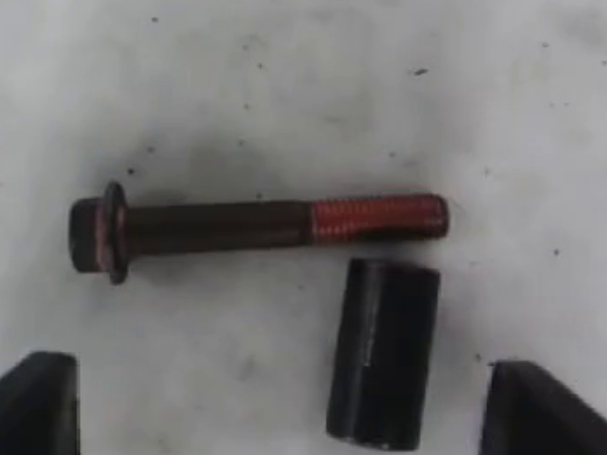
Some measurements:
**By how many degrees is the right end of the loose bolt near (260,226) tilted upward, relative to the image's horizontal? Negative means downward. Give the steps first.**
Ends: right (449,214); left (69,239)
Result: 4

